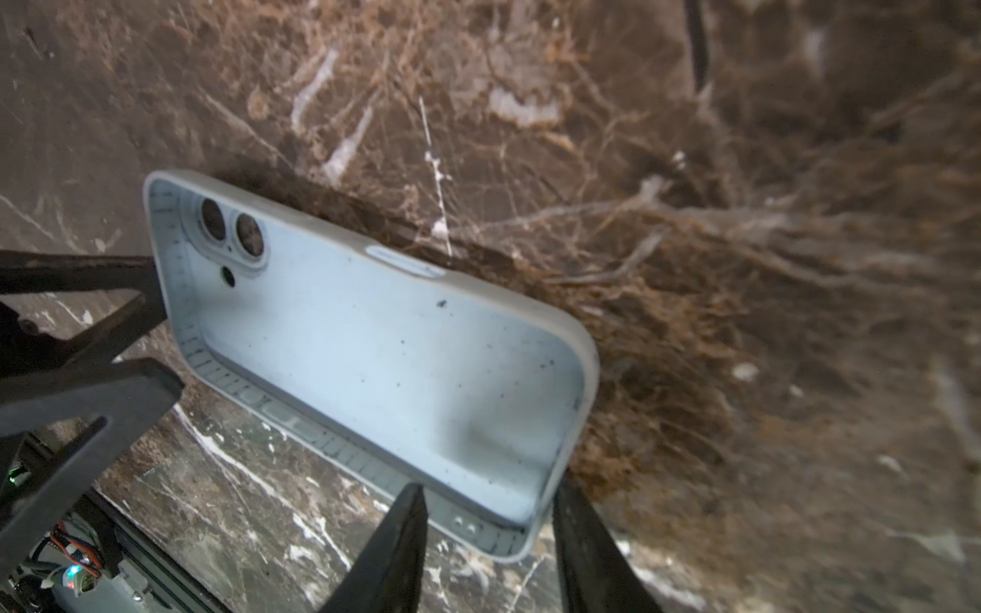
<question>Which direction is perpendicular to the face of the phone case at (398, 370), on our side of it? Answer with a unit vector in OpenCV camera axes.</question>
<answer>(-0.38, 0.33, -0.87)</answer>
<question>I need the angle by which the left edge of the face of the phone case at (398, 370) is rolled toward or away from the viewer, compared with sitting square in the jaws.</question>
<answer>23 deg away.</answer>
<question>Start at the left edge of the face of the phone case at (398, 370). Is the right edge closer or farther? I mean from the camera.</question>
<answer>Closer.</answer>
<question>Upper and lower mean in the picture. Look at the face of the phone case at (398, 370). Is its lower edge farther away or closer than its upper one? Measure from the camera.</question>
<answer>Farther away.</answer>
